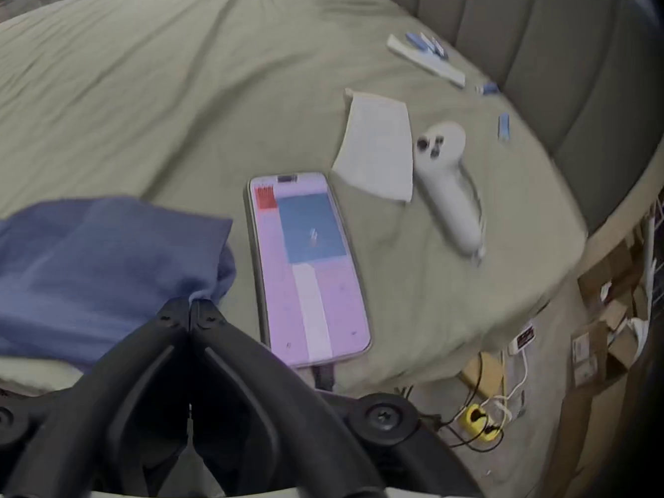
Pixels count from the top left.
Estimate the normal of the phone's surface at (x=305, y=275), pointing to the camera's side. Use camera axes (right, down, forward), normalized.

x=0.29, y=-0.42, z=-0.86

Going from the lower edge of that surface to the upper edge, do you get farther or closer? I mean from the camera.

Farther

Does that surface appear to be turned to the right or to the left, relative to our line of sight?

Right

